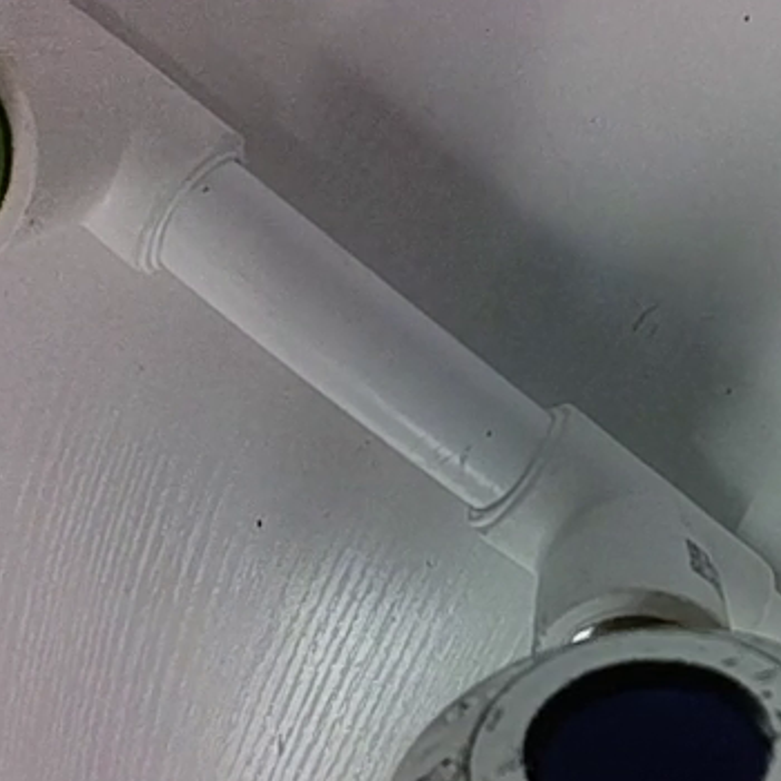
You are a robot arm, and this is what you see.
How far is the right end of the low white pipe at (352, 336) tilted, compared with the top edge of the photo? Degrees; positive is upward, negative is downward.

-39

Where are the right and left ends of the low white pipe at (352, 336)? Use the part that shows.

(525, 472) and (181, 196)

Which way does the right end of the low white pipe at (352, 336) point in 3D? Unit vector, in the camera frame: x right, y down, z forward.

x=0.79, y=0.61, z=0.04

